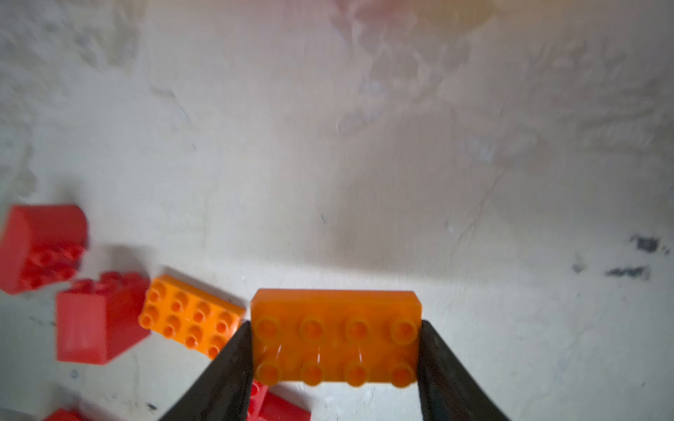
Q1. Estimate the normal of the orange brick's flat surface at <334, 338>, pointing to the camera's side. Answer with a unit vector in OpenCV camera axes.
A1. (-0.03, 0.04, -1.00)

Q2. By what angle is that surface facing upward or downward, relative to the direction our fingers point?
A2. up by 25°

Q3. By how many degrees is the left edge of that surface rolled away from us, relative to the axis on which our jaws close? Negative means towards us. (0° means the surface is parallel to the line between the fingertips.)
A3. 3

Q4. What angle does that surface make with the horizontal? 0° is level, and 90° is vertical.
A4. 3°

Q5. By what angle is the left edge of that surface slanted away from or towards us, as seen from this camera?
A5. away by 3°

